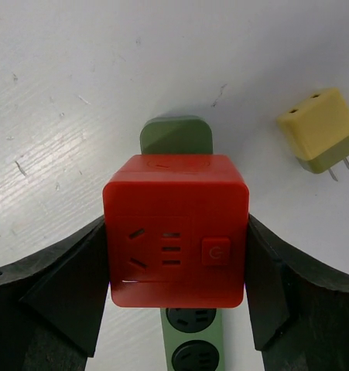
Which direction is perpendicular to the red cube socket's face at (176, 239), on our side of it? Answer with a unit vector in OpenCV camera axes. x=-0.04, y=0.26, z=-0.96
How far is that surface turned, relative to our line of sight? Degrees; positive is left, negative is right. 2
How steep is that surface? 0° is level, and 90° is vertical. 5°.
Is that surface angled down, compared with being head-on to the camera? Yep.
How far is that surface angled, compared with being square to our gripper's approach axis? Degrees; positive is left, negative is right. -1
